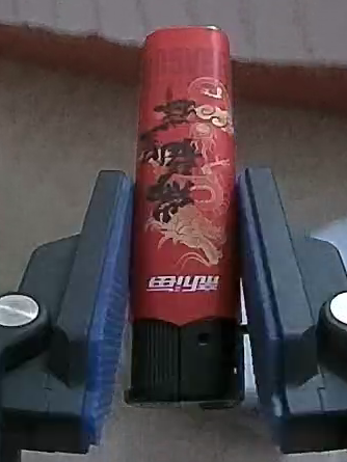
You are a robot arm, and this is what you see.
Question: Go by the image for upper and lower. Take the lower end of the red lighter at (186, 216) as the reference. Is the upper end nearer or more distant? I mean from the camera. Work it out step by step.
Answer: Ends: upper (187, 27); lower (184, 404)
Axis, lower to upper (right, down, forward): (0.02, -0.90, 0.43)
Result: More distant.

